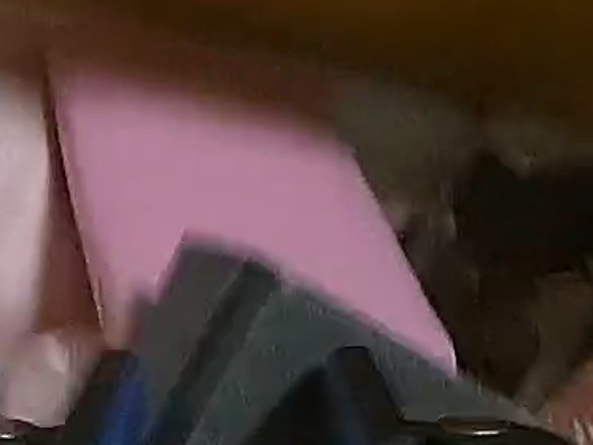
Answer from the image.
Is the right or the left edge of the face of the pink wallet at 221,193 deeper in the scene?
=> right
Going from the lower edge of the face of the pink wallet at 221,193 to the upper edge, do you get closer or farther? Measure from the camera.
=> farther
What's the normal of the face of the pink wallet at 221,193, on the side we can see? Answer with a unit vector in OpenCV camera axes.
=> [0.45, -0.61, -0.65]
